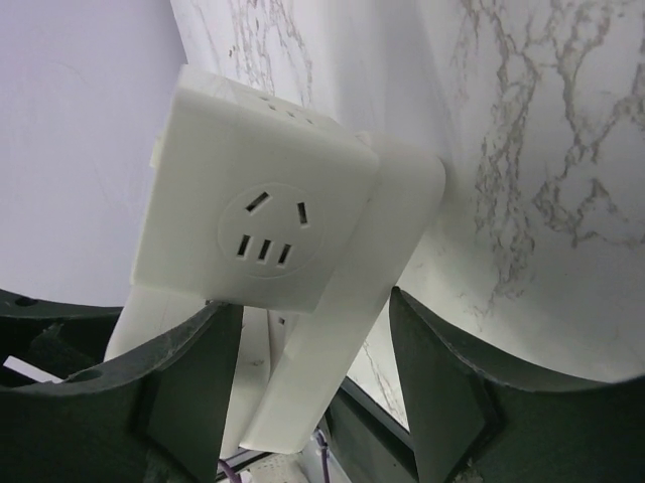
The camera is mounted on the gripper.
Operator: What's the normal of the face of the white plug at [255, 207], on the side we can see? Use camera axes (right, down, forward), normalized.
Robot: [0.27, 0.50, -0.82]
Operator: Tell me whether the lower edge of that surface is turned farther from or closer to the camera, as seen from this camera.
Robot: farther
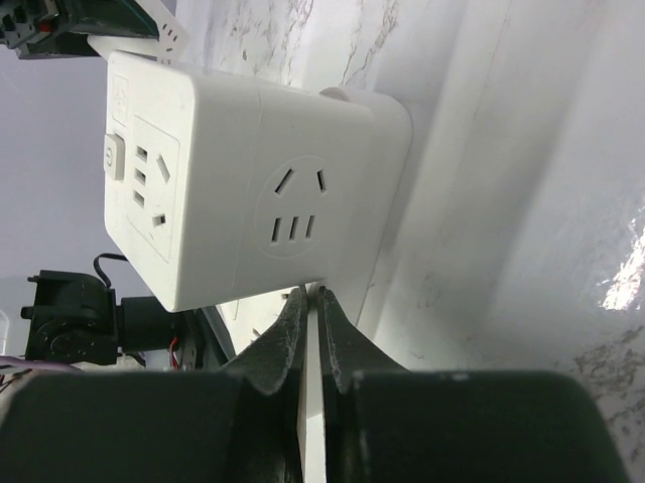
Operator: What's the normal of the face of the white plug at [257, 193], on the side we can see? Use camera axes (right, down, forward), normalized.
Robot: [0.66, 0.44, -0.61]
